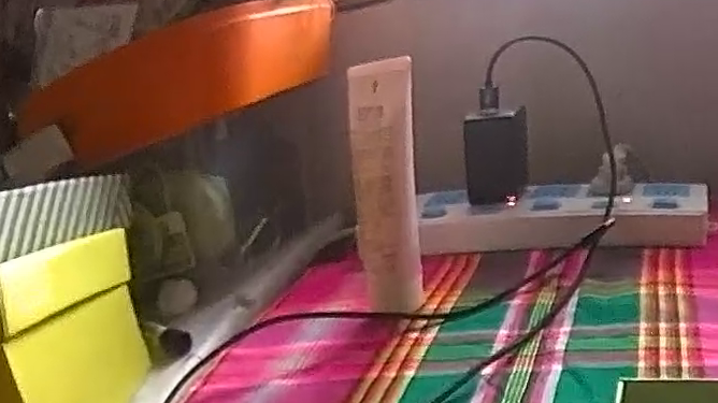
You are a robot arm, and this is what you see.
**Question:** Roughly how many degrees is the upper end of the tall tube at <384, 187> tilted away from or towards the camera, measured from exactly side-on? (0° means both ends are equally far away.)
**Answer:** towards the camera by 8 degrees

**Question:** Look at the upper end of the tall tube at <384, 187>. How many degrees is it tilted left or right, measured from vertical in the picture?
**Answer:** left by 4 degrees

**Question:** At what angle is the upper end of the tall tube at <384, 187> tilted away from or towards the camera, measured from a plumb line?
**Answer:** away from the camera by 5 degrees

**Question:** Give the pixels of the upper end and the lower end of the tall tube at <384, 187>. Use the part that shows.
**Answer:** <379, 59> and <400, 315>

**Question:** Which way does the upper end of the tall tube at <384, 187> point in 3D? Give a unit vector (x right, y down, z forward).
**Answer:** [-0.16, -0.98, -0.14]

